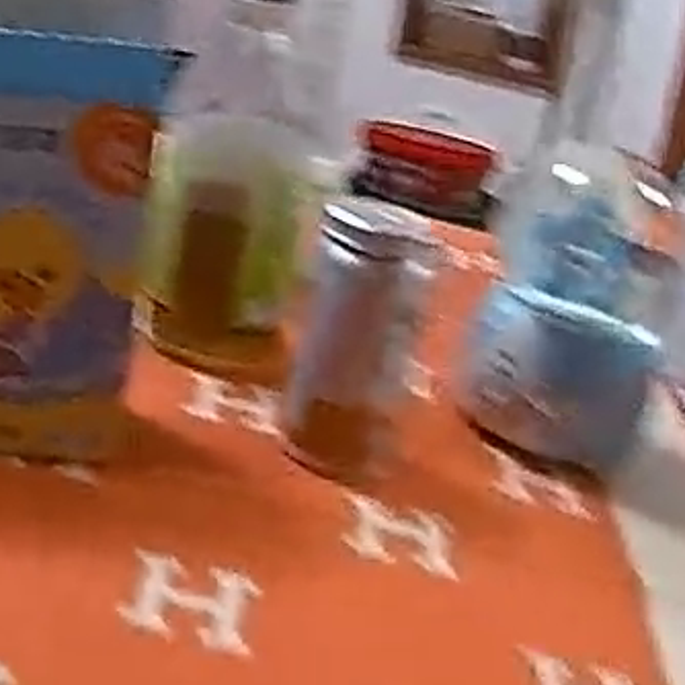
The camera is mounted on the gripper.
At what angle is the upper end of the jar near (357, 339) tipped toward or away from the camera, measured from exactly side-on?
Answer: toward by 18 deg
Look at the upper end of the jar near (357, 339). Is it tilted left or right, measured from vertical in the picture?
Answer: right
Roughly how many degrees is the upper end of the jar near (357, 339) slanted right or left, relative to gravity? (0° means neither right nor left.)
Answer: left by 1 deg
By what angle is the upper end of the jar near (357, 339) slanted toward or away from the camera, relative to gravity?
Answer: away by 2 deg
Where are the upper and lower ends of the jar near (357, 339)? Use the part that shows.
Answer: (383, 202) and (327, 475)
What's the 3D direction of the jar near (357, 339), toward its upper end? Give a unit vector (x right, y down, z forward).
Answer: x=0.20, y=-0.93, z=-0.30
